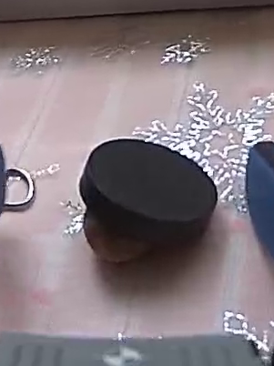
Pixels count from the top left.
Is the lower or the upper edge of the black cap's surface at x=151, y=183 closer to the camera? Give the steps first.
Normal (right, down, forward): [0.19, -0.76, -0.62]
Result: Lower
